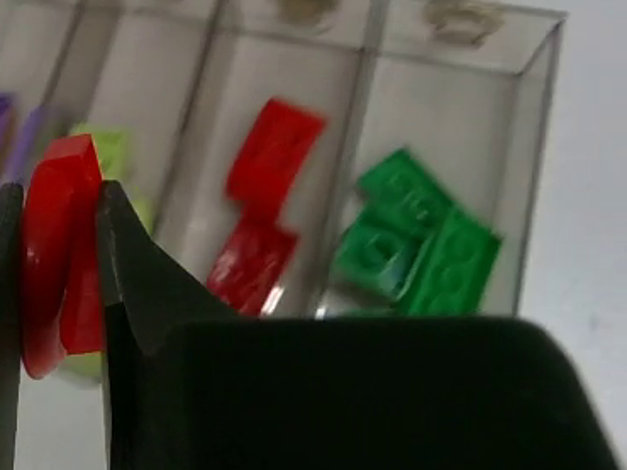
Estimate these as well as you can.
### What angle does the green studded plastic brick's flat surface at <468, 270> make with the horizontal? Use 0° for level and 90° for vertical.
23 degrees.

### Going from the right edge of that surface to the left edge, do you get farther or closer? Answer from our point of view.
Closer.

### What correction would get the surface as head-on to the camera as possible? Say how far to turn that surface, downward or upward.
Turn it 4 degrees downward.

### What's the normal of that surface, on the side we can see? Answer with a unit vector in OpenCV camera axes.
(0.39, -0.09, -0.92)

